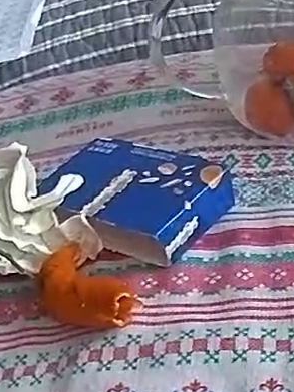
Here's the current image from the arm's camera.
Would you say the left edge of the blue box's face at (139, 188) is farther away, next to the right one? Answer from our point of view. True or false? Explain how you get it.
Normal (right, down, forward): x=-0.24, y=-0.78, z=-0.57
Result: true
